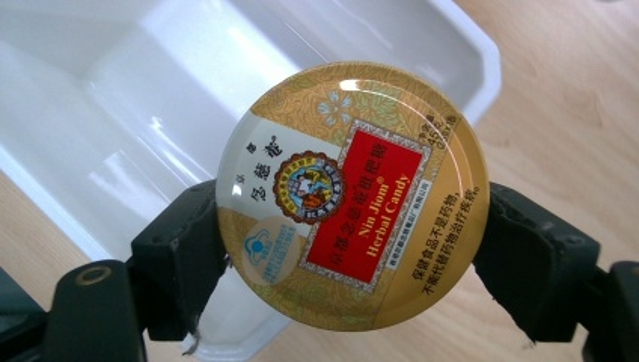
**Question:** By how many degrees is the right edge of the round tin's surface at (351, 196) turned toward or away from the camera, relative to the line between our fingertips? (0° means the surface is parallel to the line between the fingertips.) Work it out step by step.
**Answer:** Normal (right, down, forward): x=-0.02, y=0.09, z=-1.00
Line between the fingertips: x=1.00, y=0.01, z=0.01
Result: 1 degree toward

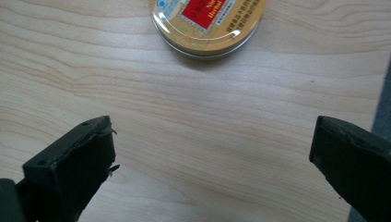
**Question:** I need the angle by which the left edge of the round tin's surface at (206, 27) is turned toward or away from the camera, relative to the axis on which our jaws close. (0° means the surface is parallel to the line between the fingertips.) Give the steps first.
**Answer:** Normal (right, down, forward): x=-0.05, y=-0.05, z=-1.00
Line between the fingertips: x=1.00, y=0.01, z=0.01
Result: 3 degrees away

